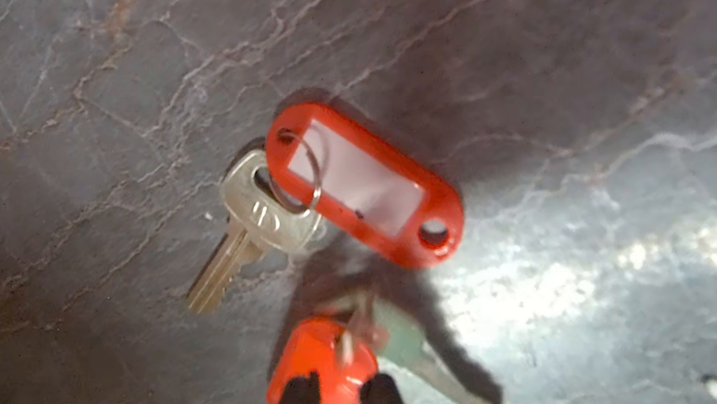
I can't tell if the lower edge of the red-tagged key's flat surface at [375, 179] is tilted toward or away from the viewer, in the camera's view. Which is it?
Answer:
away
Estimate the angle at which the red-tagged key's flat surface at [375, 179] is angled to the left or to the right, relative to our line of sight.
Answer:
10 degrees left
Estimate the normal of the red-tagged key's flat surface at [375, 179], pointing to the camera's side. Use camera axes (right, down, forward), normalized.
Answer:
[-0.19, 0.41, -0.89]
